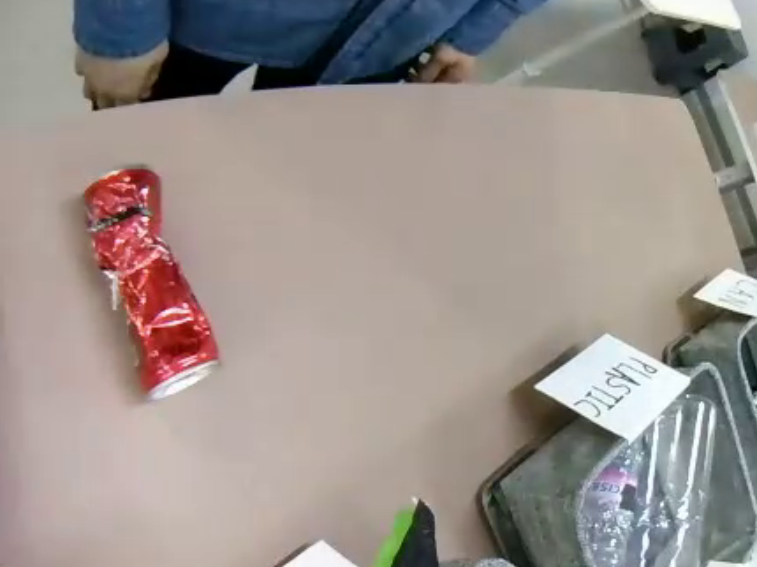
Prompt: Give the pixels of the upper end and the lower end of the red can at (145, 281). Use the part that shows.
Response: (109, 173) and (187, 387)

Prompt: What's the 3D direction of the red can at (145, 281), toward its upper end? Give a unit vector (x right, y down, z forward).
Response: [-0.43, -0.89, 0.16]

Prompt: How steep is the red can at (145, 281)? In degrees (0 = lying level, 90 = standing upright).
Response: 4 degrees.

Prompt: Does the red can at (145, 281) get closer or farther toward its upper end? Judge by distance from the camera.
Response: Farther.

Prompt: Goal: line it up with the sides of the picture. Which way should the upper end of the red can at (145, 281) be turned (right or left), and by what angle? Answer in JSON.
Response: {"turn": "right", "degrees": 20}

